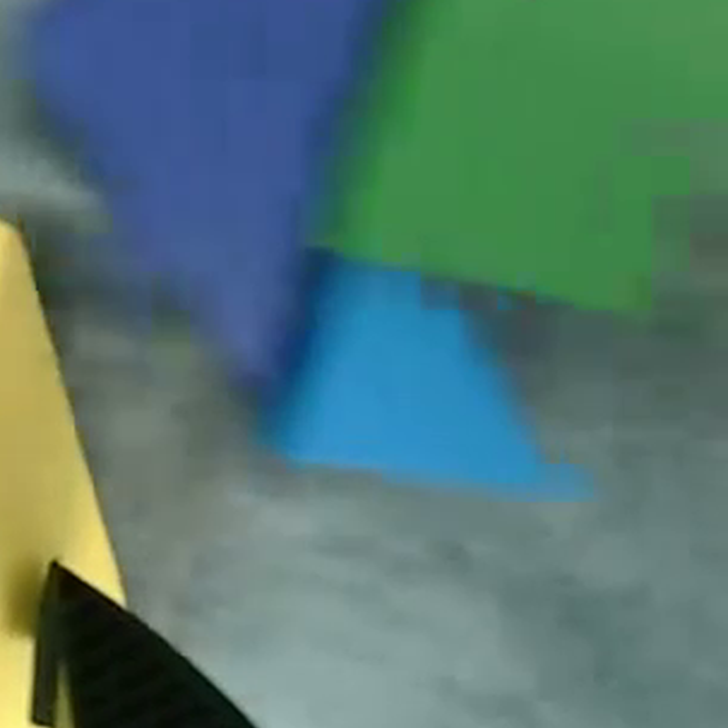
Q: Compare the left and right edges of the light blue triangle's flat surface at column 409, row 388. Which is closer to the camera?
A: the left edge
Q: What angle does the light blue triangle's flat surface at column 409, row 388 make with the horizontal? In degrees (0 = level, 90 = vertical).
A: 4°
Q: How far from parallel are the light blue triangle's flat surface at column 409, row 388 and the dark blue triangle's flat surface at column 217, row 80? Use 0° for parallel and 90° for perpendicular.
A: 5°
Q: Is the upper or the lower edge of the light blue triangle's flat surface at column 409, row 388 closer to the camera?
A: the upper edge
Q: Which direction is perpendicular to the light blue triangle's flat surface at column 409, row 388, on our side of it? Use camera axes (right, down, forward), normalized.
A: x=0.49, y=0.39, z=-0.78
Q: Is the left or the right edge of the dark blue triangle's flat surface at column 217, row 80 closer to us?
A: the left edge
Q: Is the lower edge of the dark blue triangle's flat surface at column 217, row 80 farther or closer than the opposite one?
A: farther
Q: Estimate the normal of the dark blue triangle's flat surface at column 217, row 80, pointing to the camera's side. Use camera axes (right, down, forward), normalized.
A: x=0.41, y=0.41, z=-0.81
